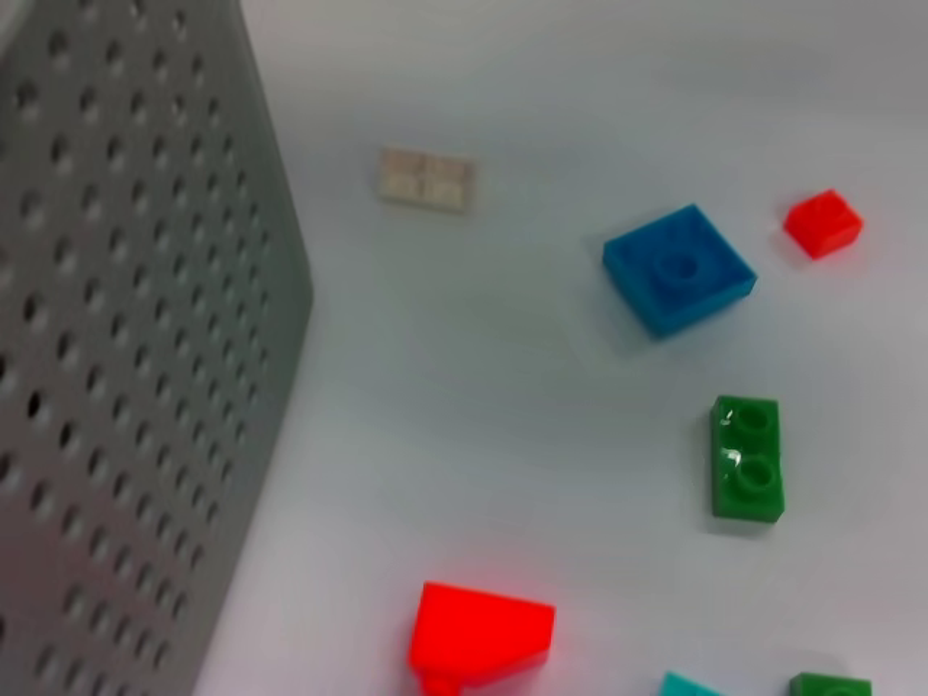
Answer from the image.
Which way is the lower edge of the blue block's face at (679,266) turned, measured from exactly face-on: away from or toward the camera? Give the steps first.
Normal (right, down, forward): x=-0.04, y=-0.49, z=-0.87
Result: Toward the camera
